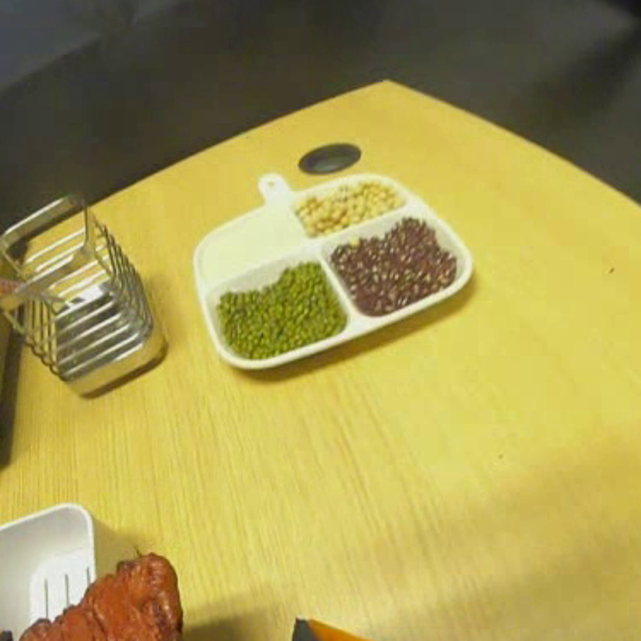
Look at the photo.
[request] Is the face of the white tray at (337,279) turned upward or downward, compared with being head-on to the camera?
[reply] upward
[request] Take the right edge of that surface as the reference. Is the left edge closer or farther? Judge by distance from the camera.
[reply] farther
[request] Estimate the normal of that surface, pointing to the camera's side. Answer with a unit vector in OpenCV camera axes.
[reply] (-0.26, -0.64, -0.72)
